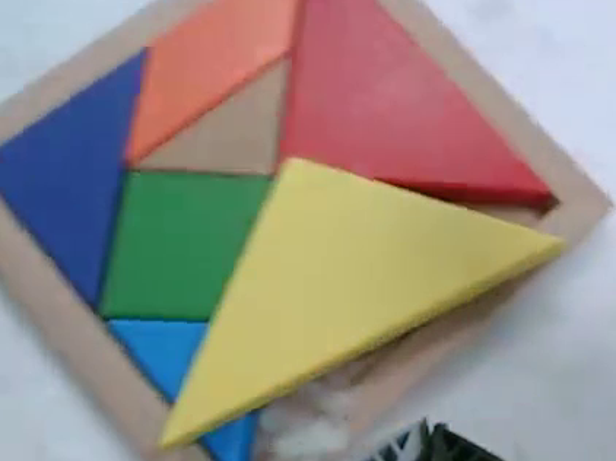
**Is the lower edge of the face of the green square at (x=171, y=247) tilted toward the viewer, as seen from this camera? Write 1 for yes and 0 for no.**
1

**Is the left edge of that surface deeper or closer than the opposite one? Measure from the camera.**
Deeper

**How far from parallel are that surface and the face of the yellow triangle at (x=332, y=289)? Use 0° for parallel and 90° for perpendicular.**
1 degree

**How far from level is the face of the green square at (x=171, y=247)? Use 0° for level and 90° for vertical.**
1 degree

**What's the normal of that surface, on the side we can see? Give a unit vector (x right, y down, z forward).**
x=-0.22, y=-0.37, z=-0.90

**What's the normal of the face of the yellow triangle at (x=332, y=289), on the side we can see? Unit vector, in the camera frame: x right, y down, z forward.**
x=-0.21, y=-0.39, z=-0.90

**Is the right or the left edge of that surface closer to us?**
Right

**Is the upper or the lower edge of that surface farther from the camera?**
Upper

